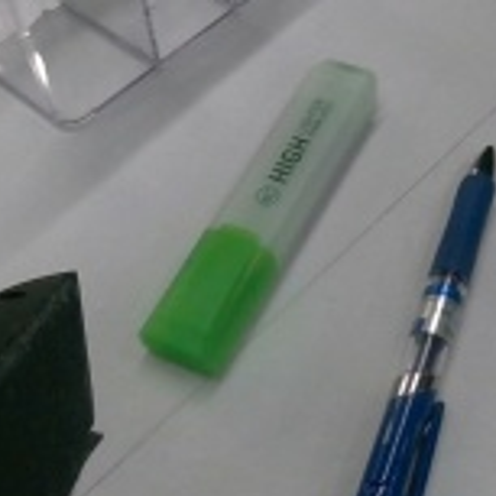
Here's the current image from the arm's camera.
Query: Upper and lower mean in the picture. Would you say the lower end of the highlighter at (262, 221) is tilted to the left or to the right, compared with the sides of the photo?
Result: left
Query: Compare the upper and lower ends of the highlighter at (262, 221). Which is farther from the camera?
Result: upper
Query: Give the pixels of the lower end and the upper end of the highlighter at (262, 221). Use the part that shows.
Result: (171, 363) and (361, 66)
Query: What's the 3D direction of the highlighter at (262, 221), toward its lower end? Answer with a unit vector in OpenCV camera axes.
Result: (-0.47, 0.73, -0.50)
